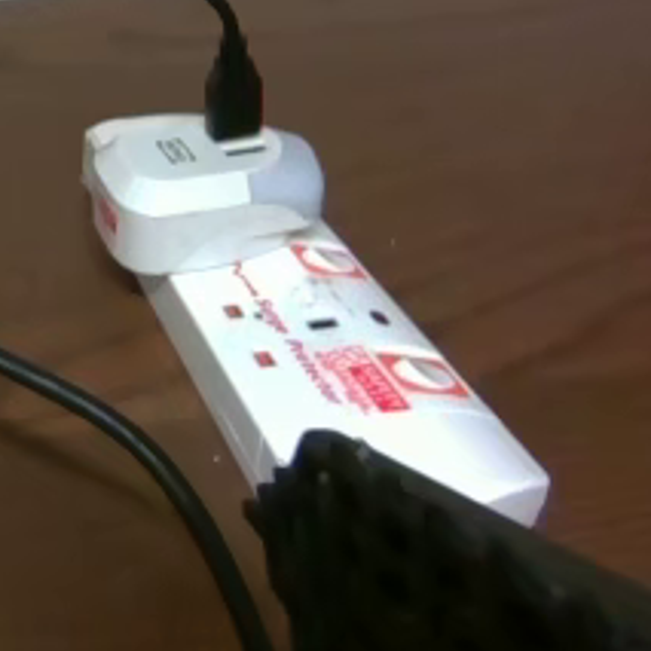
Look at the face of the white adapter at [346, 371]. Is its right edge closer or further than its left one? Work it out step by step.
Normal (right, down, forward): [0.13, -0.71, -0.69]
Result: Further.
